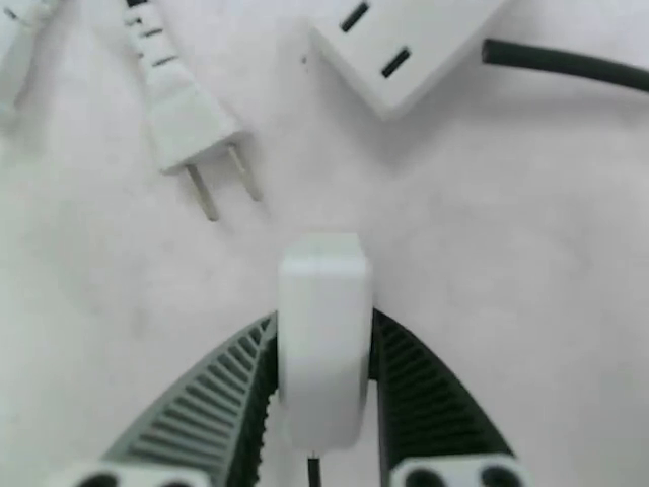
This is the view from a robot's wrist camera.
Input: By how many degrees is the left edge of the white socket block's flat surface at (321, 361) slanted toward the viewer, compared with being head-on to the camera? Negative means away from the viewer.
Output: -4
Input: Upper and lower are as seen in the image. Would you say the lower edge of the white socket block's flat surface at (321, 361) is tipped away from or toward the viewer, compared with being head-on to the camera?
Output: away
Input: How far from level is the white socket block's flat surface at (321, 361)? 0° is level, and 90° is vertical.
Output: 1°
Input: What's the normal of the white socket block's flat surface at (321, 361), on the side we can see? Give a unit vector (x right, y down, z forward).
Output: [-0.06, 0.25, -0.97]
